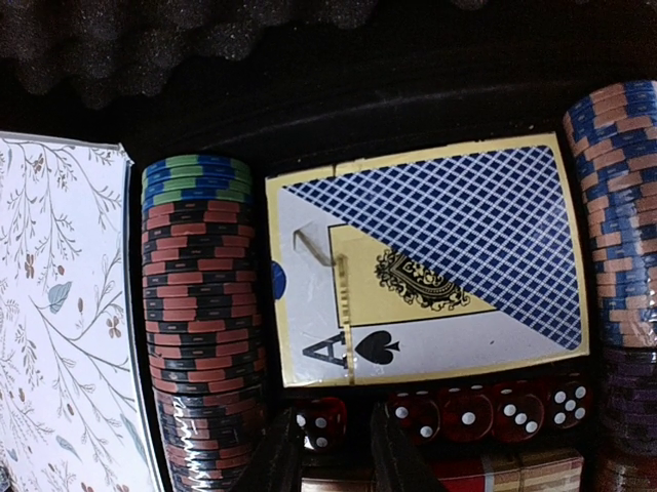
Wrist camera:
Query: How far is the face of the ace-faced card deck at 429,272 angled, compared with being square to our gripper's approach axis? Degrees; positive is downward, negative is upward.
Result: -32
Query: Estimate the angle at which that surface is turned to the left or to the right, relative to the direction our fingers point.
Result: 17° to the left
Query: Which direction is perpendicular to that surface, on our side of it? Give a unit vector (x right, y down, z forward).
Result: (-0.27, -0.10, -0.96)
